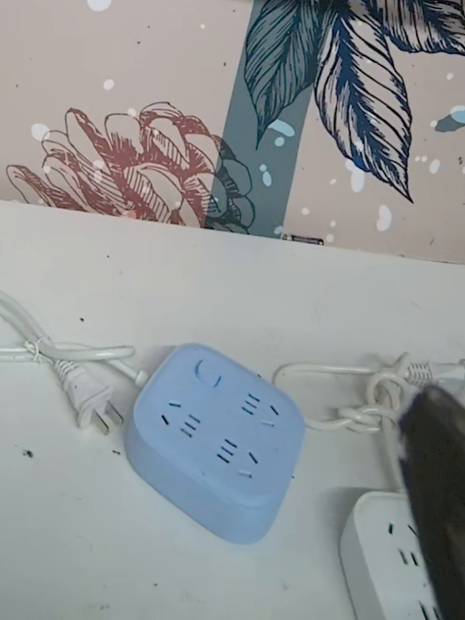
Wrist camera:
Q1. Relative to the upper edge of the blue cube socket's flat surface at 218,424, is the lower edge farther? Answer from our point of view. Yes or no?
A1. no

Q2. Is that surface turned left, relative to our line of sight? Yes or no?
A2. no

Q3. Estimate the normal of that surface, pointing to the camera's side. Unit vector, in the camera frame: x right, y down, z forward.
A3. [0.26, -0.75, -0.60]

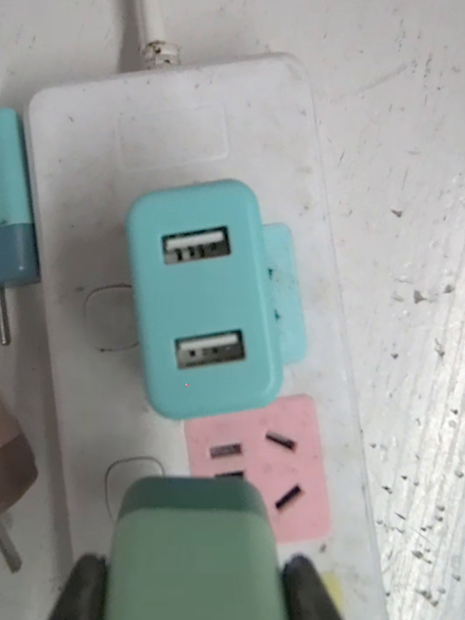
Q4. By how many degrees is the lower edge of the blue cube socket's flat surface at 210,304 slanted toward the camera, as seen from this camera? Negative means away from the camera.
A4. 0

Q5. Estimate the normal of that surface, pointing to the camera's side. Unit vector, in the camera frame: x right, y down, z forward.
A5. [0.05, 0.00, -1.00]

